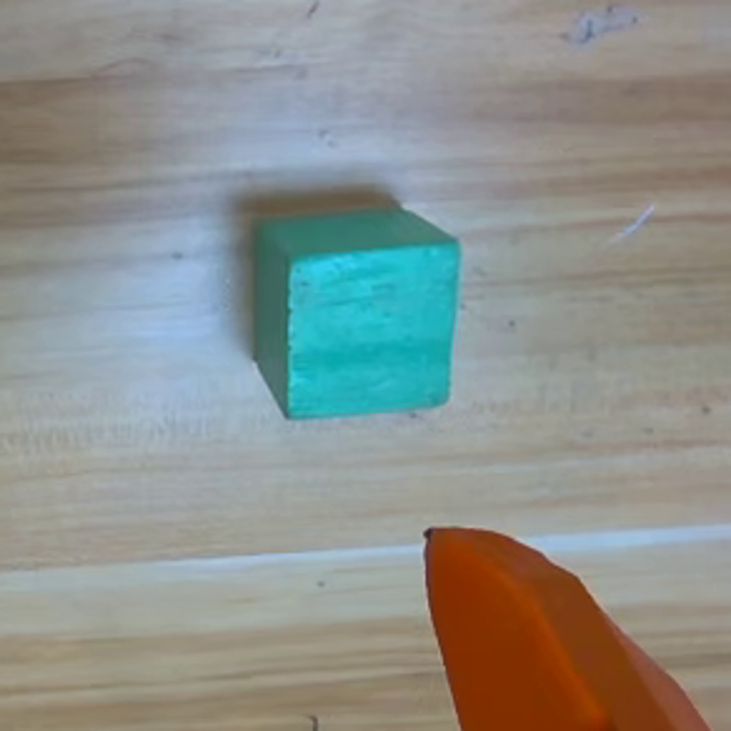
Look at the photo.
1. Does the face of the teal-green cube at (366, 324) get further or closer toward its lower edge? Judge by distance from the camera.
Further
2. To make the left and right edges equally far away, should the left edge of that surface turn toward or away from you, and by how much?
Turn it away from me by 17°
